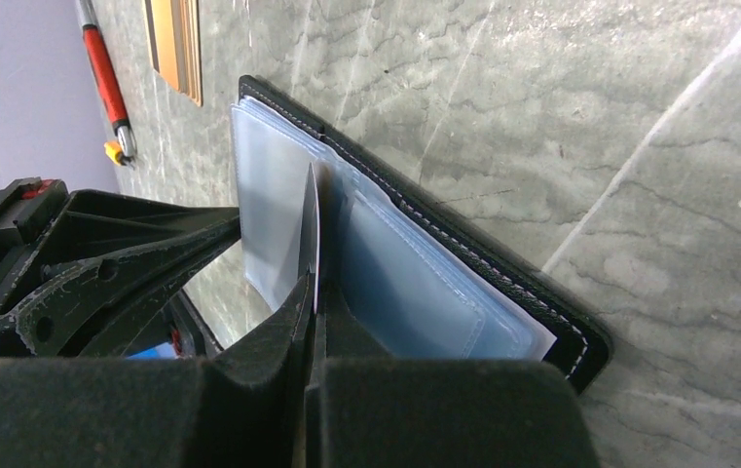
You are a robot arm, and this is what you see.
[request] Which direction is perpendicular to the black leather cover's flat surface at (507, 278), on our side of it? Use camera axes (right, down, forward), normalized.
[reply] [-0.71, 0.09, -0.69]
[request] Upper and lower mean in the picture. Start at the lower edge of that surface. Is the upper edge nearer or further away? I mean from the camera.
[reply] Nearer
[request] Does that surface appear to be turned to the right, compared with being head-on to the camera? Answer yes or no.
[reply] No
